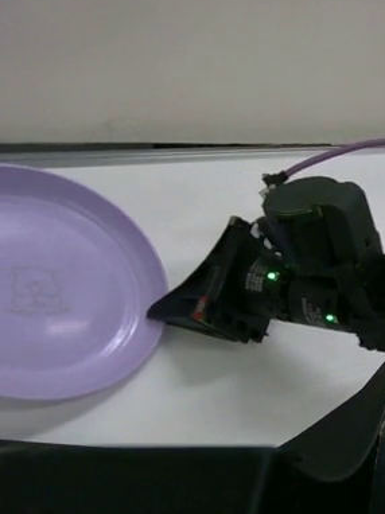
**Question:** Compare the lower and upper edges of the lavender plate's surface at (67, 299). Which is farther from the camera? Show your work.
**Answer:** Normal (right, down, forward): x=0.31, y=-0.48, z=-0.82
Result: The upper edge.

